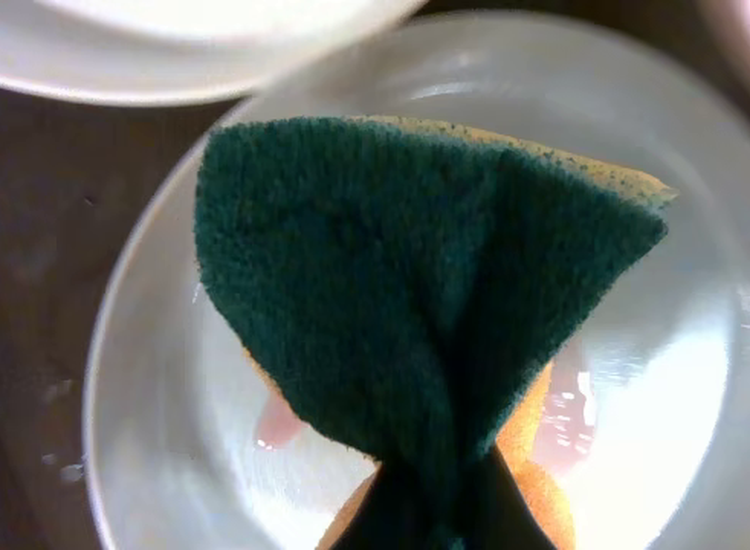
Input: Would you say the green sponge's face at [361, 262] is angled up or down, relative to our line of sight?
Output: Down
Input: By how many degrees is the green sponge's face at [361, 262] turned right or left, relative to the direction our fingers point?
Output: 1 degree right
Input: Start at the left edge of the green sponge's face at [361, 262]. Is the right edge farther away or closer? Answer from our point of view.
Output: Closer
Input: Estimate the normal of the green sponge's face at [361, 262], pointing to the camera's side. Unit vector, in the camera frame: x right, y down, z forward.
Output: (-0.13, 0.21, -0.97)
